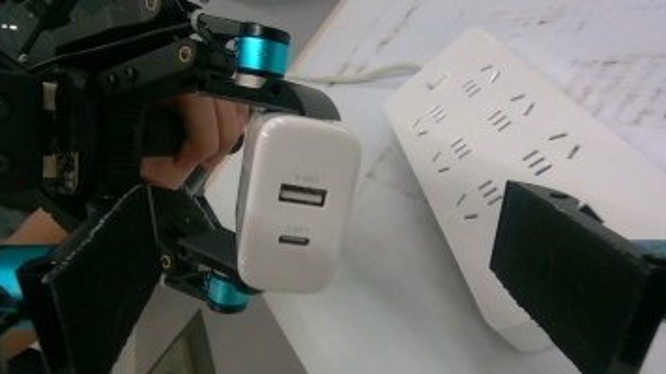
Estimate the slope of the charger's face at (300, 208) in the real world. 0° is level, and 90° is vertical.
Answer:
72°
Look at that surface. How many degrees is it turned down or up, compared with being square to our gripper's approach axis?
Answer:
0°
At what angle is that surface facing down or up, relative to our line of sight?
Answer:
15° down
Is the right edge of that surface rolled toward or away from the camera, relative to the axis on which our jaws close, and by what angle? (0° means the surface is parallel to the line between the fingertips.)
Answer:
3° away
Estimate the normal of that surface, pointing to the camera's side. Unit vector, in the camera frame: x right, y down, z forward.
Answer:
x=0.15, y=0.21, z=-0.97
